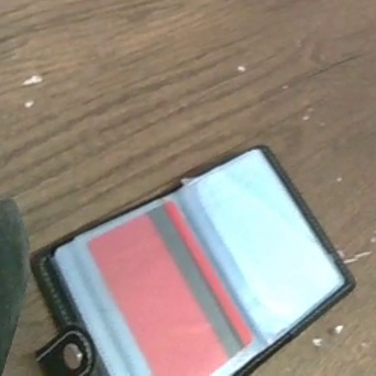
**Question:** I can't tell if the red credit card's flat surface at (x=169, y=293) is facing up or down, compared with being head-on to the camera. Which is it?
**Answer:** Up

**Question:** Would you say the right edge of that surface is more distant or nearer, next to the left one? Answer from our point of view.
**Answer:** More distant

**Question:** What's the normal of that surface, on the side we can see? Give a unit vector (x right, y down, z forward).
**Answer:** x=0.33, y=-0.40, z=-0.85

